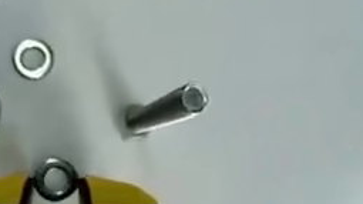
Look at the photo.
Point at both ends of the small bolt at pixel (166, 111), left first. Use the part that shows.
(125, 126) and (207, 94)
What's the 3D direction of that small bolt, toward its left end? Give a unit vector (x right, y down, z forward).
x=-0.46, y=0.18, z=0.87
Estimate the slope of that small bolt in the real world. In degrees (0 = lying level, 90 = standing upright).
88 degrees
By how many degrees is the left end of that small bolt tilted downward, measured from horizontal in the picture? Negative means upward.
21
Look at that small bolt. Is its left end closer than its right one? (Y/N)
N
